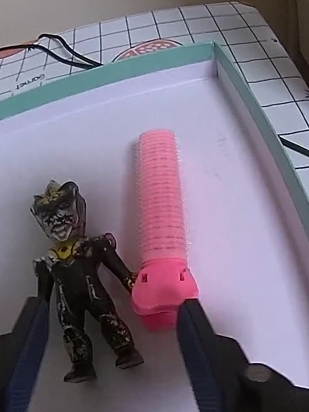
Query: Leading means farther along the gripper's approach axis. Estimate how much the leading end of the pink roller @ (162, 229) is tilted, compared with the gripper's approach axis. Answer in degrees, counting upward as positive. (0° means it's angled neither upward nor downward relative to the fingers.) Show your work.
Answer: Ends: upper (157, 129); lower (163, 329)
Axis, lower to upper (right, down, forward): x=-0.02, y=-0.81, z=0.59
Fingers: x=-0.13, y=-0.23, z=0.96
Result: 41
